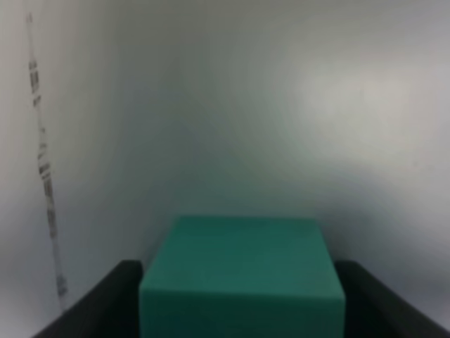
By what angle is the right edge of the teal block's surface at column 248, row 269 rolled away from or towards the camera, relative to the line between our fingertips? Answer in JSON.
{"direction": "away", "degrees": 2}
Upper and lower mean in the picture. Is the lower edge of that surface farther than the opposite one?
no
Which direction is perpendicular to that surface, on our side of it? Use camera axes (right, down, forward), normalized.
(0.02, -0.96, -0.27)
